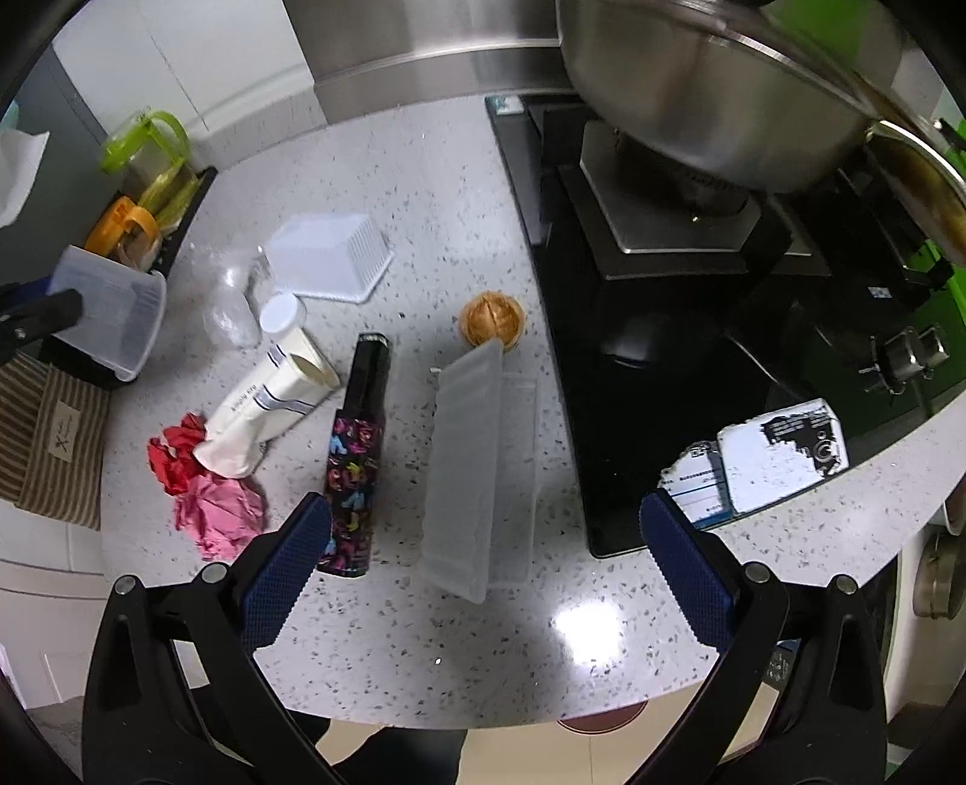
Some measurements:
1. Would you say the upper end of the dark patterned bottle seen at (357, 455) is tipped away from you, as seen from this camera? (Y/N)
Y
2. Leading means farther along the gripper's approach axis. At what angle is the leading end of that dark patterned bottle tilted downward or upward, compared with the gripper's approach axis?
Upward by 53°.
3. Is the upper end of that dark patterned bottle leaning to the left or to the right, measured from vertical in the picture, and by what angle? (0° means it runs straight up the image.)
To the right by 6°.
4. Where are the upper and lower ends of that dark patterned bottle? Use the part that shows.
(375, 332) and (348, 578)
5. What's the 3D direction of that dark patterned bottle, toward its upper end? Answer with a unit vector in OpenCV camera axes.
(0.02, -0.93, 0.38)
